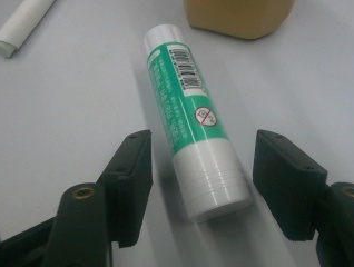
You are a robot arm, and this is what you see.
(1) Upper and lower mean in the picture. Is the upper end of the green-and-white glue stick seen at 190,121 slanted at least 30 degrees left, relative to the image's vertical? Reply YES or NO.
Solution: NO
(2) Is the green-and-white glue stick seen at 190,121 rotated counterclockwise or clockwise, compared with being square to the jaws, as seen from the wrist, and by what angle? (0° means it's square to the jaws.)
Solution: 19 degrees counterclockwise
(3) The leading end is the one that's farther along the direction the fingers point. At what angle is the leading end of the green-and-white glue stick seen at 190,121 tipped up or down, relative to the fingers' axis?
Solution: 47 degrees up
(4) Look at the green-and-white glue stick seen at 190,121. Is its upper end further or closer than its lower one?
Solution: Further
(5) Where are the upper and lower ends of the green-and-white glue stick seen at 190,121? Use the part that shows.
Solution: 160,24 and 219,216
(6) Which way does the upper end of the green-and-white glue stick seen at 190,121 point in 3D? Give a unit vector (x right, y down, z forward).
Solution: x=-0.24, y=-0.88, z=0.42
